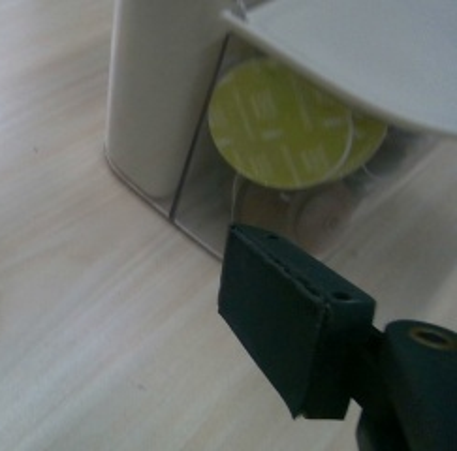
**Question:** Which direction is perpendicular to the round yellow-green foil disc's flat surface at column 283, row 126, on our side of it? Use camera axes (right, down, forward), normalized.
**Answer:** [-0.49, 0.57, -0.67]

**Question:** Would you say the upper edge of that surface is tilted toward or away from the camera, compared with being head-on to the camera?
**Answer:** Toward the camera

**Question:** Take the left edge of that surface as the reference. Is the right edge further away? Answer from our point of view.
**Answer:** No

